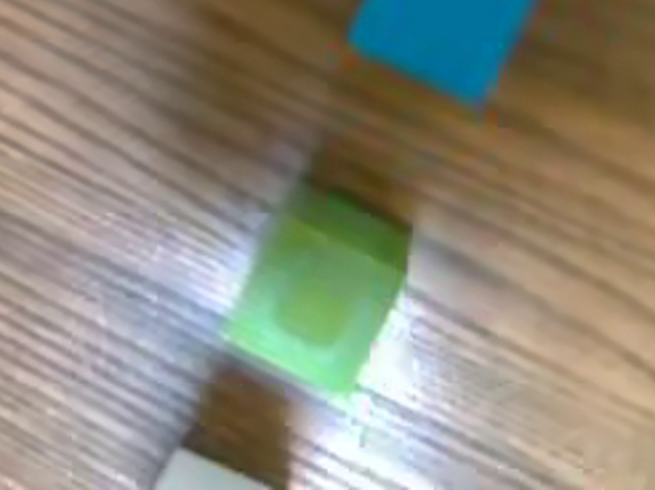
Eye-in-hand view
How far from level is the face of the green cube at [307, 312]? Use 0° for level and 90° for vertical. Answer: 2°.
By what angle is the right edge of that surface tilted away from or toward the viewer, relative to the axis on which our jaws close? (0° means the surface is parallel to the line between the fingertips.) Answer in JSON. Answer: {"direction": "toward", "degrees": 5}
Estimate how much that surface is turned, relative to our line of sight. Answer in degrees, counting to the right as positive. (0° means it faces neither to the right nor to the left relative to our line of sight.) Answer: -7
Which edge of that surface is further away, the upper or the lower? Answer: Lower.
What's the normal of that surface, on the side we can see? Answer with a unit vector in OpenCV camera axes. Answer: x=-0.09, y=0.29, z=-0.95
